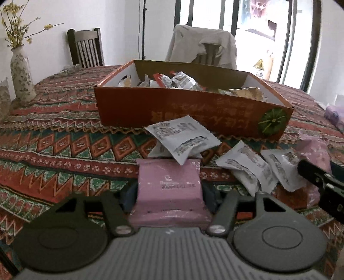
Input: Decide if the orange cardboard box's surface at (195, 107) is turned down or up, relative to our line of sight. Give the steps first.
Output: Normal (right, down, forward): x=-0.05, y=0.66, z=-0.75
Result: down
